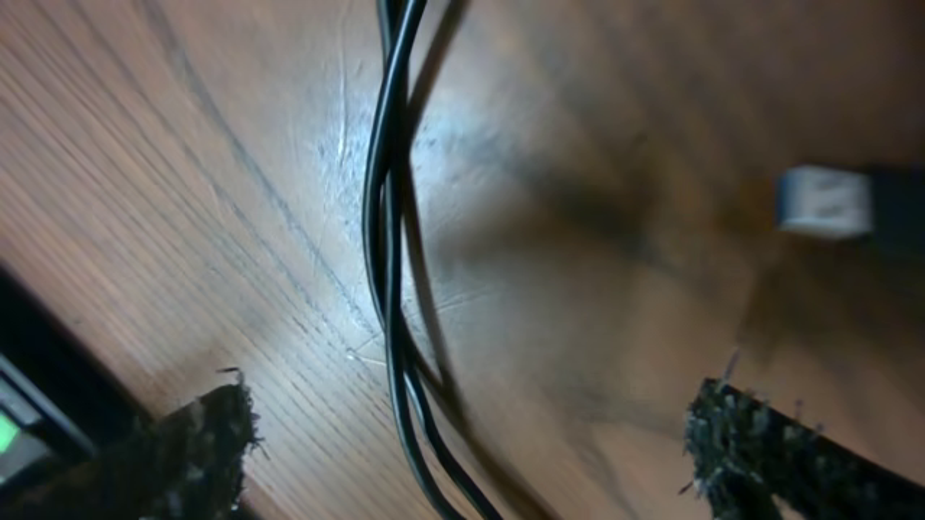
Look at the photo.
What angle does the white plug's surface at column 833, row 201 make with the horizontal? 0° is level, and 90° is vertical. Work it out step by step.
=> Normal (right, down, forward): [-0.23, 0.11, -0.97]
Up: [-0.28, 0.36, -0.89]
Result: 16°.
